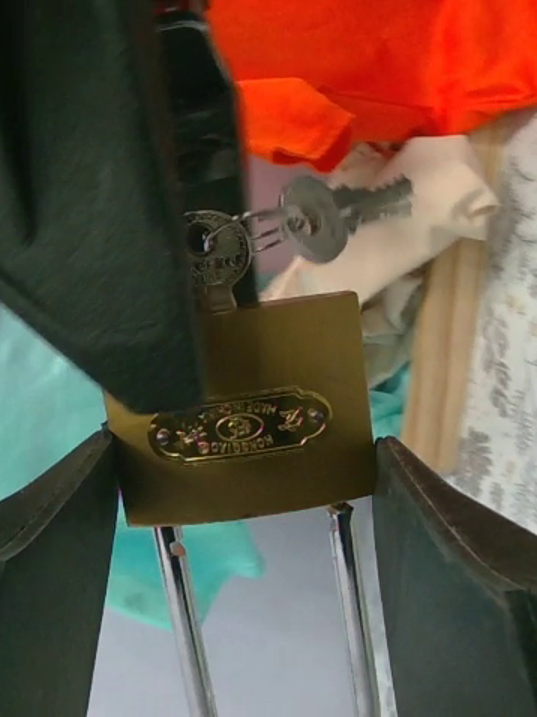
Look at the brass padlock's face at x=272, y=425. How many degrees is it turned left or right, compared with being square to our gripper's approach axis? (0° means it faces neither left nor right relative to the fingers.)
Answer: 3 degrees right
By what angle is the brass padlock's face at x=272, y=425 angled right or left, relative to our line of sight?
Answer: 4 degrees right
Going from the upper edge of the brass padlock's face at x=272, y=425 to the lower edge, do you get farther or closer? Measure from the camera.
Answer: Farther
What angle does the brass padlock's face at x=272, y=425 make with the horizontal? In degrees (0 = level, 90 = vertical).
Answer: 79 degrees
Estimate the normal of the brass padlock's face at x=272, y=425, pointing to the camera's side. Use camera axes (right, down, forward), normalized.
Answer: (0.06, 0.18, -0.98)
